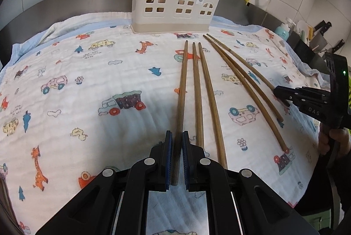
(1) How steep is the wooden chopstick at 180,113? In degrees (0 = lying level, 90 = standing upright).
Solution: 1 deg
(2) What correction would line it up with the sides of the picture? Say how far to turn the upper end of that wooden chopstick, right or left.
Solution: turn it 5 deg left
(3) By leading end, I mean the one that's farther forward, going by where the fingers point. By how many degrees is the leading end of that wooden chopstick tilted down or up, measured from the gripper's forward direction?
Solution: 38 deg up
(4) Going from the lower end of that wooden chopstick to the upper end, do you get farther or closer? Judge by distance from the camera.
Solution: farther
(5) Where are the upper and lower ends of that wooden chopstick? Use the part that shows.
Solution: 186,40 and 173,185
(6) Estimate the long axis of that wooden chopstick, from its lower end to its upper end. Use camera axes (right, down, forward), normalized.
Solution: (0.09, -0.86, 0.50)
